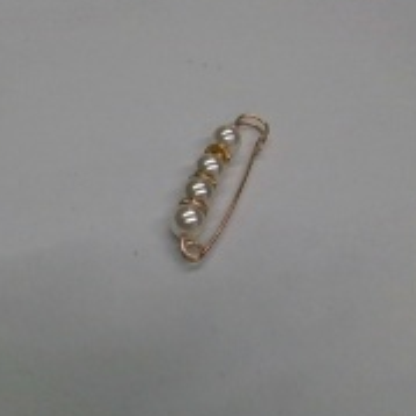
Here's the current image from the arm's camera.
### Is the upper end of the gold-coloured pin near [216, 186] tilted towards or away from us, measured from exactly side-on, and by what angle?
away by 44°

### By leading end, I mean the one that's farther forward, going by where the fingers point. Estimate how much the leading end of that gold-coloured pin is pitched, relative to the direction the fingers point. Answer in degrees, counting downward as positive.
-31

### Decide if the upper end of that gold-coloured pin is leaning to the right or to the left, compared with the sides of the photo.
right

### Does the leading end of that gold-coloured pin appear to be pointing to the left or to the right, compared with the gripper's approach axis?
right

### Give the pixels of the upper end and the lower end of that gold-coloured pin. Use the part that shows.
[252, 113] and [181, 257]

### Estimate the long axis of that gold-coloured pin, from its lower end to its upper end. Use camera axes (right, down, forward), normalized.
x=0.34, y=-0.69, z=0.64

